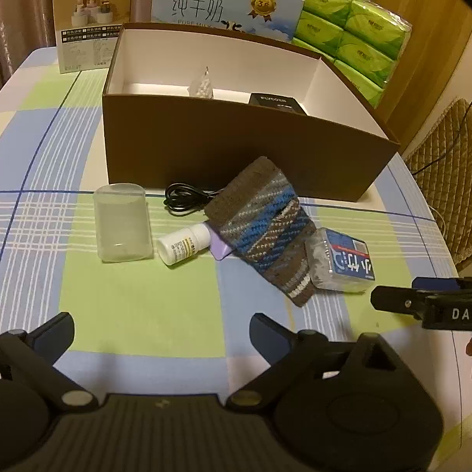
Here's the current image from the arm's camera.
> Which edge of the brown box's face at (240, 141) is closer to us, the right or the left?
the left edge
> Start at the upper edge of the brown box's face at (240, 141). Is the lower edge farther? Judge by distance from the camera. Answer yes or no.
yes
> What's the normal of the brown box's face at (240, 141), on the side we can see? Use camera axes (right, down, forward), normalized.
[0.15, 0.86, -0.49]
